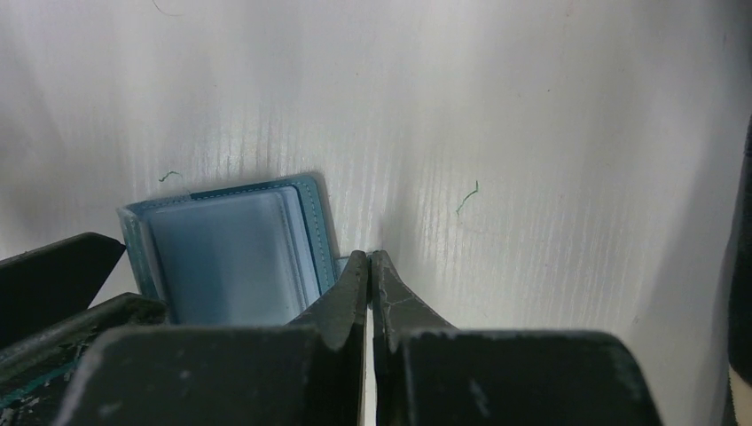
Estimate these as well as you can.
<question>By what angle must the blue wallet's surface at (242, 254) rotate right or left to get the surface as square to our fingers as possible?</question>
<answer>Turn it left by 6°</answer>
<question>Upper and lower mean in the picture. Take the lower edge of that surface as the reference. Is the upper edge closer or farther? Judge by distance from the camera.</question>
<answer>Closer</answer>
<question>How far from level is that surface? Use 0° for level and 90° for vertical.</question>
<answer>5°</answer>
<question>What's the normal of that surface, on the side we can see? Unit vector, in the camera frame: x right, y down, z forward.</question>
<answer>[0.08, 0.22, -0.97]</answer>
